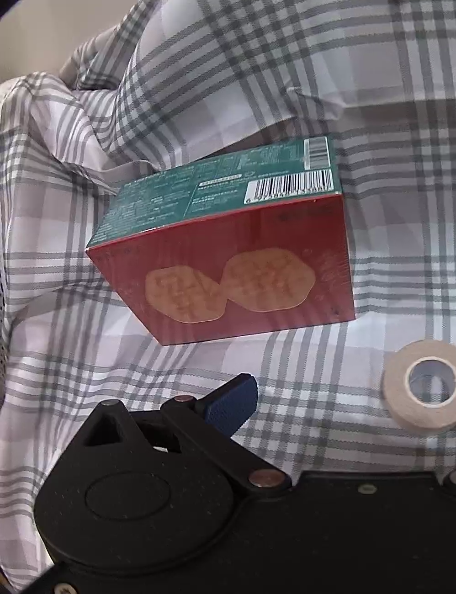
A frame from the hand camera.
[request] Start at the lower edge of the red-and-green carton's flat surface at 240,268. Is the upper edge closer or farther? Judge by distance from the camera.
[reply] closer
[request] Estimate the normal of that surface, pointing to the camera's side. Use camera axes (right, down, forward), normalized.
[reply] [-0.11, 0.77, -0.63]
